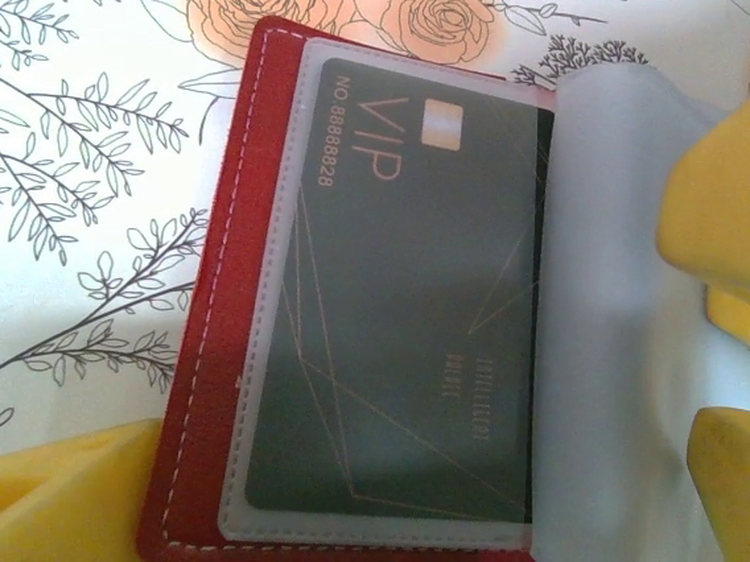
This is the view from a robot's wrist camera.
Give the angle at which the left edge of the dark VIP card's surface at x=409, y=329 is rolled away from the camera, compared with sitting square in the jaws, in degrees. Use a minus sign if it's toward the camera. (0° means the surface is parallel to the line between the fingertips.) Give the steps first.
Normal (right, down, forward): x=0.07, y=-0.17, z=-0.98
Line between the fingertips: x=0.99, y=-0.01, z=-0.11
Result: -11
